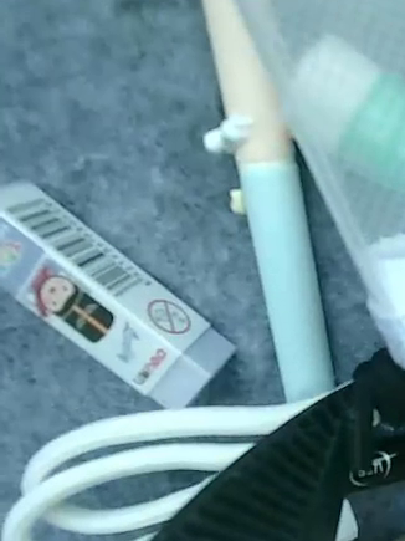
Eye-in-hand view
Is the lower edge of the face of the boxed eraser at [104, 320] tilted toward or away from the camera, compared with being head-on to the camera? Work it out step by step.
Normal (right, down, forward): [-0.39, 0.32, -0.86]
Result: away
